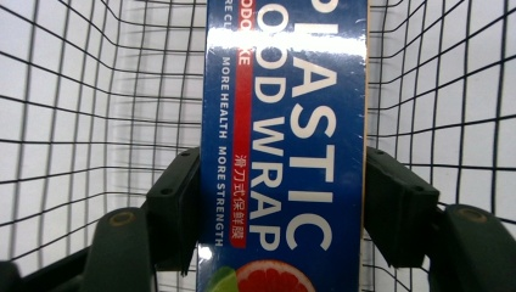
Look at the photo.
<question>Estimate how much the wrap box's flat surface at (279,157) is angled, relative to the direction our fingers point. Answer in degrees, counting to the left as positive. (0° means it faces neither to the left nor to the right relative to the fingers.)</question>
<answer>5</answer>
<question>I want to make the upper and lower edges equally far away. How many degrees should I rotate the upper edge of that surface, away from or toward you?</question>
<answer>turn it away from me by 2 degrees</answer>
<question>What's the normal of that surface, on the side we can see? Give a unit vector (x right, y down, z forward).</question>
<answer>[-0.07, -0.01, -1.00]</answer>
